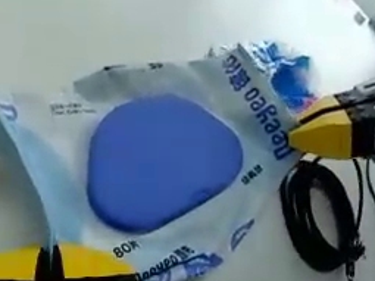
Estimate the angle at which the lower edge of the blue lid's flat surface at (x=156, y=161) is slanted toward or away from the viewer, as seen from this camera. 25° toward
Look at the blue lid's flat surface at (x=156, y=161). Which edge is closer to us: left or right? left
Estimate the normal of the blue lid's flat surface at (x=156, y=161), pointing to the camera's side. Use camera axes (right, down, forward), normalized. (0.55, -0.43, -0.72)
